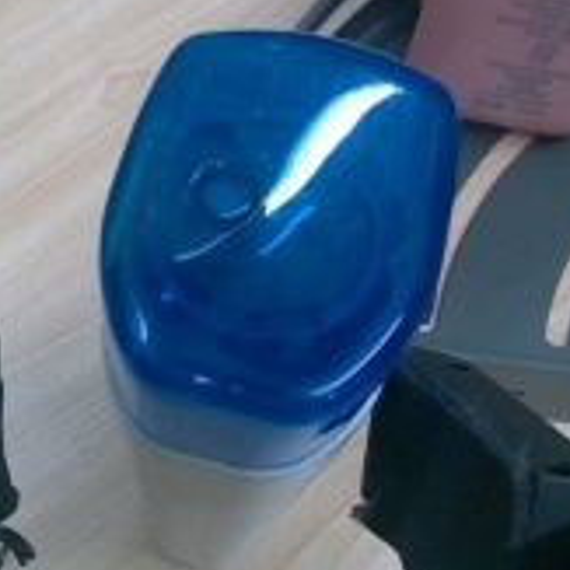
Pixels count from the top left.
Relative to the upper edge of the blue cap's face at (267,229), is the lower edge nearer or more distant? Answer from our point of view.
nearer
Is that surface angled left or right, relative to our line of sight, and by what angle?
right by 9 degrees
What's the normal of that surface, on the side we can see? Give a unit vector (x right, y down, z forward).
[0.16, -0.34, -0.93]
